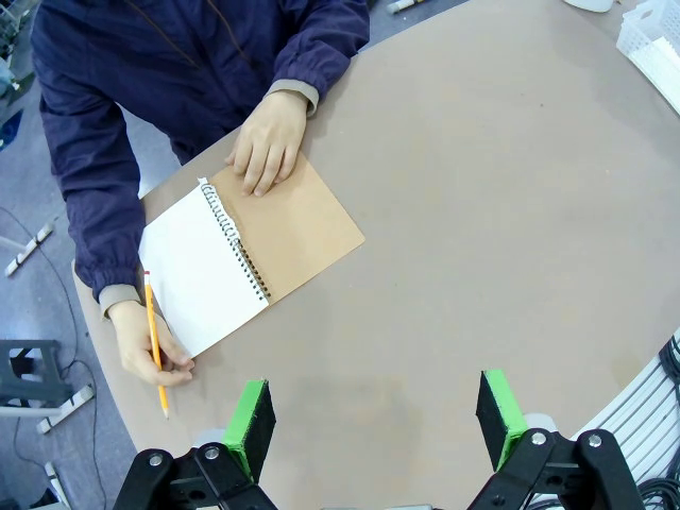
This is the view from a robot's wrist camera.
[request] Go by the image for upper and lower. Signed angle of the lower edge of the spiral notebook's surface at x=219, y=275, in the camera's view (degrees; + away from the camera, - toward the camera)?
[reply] -14
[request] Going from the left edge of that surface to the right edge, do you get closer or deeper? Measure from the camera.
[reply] closer
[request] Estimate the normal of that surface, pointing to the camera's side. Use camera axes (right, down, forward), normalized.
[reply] [-0.16, -0.26, -0.95]
